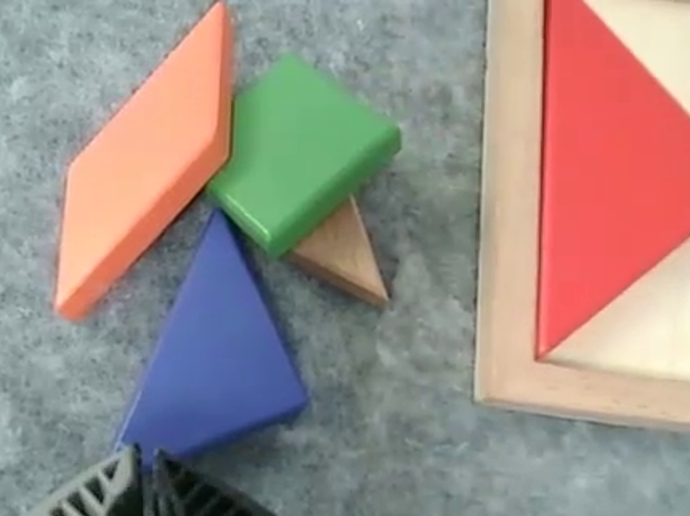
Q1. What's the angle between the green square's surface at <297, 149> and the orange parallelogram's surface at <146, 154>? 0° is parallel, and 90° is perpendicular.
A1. 6 deg.

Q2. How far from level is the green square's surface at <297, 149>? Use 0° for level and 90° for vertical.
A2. 23 deg.

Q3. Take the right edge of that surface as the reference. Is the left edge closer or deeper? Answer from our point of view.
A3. Deeper.

